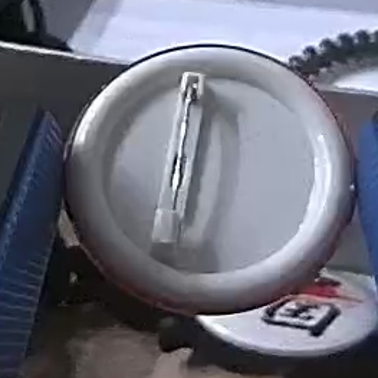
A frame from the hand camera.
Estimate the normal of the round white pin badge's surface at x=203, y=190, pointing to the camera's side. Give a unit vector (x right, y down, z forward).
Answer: (-0.07, -0.30, -0.95)
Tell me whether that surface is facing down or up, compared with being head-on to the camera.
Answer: Up
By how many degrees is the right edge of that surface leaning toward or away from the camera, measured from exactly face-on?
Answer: 3 degrees toward
